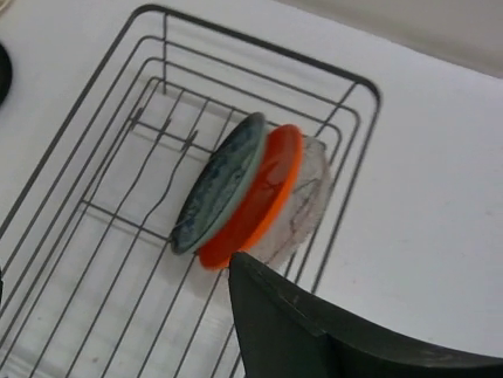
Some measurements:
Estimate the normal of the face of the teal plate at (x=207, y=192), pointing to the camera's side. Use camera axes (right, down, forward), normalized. (-0.80, -0.50, -0.32)
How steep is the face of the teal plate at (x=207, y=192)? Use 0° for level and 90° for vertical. 70 deg
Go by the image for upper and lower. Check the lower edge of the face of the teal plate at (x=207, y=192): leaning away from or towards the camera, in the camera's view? towards
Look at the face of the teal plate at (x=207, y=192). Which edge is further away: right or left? left
